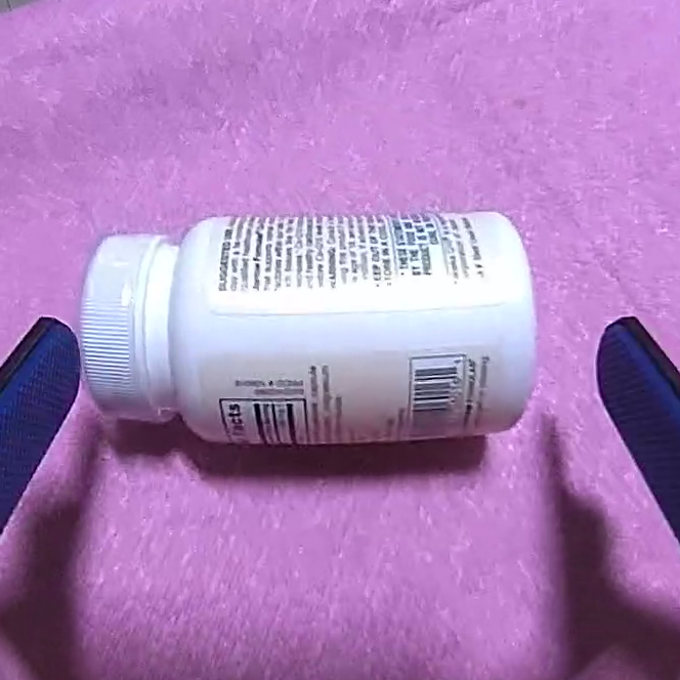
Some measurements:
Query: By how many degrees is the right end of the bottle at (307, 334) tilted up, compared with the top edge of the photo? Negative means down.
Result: 0
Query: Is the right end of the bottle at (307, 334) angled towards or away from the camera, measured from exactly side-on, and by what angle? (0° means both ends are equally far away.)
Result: towards by 7°
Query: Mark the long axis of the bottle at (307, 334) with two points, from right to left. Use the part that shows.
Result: (536, 326) and (78, 326)
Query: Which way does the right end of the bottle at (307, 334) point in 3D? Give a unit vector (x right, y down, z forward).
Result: x=1.00, y=-0.01, z=-0.06
